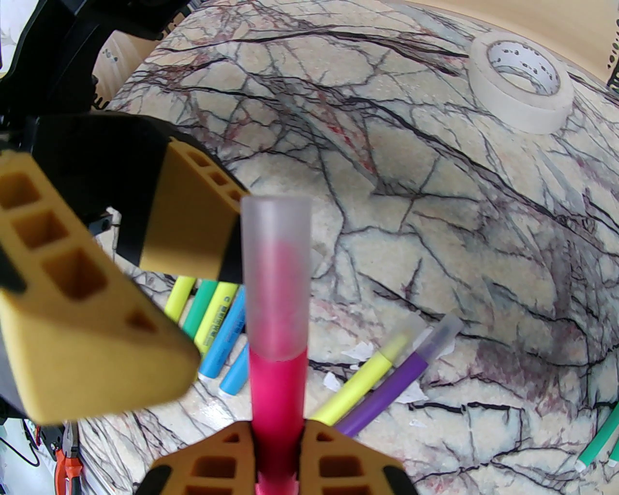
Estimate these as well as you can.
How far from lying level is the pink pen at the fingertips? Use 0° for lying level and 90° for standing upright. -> 29 deg
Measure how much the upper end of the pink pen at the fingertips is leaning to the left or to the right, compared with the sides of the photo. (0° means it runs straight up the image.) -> 1 deg left
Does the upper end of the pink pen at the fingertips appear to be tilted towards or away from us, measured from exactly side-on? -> towards
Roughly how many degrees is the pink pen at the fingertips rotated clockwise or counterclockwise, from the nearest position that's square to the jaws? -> 0 deg
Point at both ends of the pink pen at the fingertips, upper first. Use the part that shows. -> (275, 196) and (278, 494)
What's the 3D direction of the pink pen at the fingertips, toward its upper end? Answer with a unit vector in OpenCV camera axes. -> [0.01, -0.98, -0.22]
